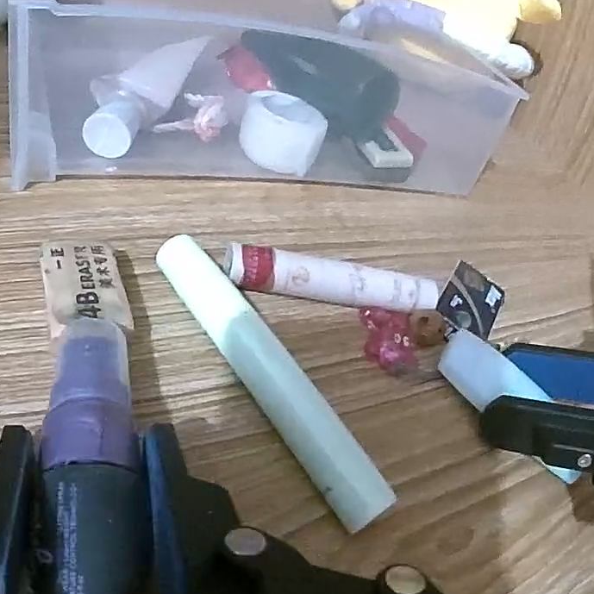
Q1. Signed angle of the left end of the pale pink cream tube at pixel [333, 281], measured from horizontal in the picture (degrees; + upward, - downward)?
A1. 10

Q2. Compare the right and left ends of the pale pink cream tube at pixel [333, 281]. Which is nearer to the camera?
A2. left

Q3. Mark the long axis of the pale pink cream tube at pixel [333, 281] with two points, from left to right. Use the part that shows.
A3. [226, 264] and [438, 300]

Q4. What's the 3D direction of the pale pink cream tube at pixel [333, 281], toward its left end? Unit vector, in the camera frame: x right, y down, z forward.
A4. [-0.93, -0.14, -0.34]

